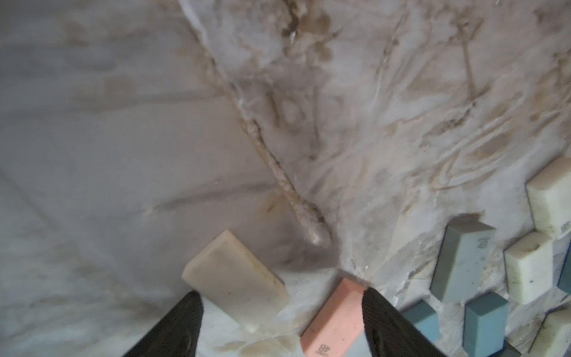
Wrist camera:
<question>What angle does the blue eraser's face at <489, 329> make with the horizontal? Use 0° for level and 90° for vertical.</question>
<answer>1 degree.</answer>
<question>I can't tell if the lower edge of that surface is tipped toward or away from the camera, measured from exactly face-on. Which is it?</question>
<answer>Away from the camera.</answer>
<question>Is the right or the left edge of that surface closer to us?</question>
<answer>The left edge.</answer>
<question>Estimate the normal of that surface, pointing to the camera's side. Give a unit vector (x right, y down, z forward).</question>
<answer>(0.21, 0.26, -0.94)</answer>
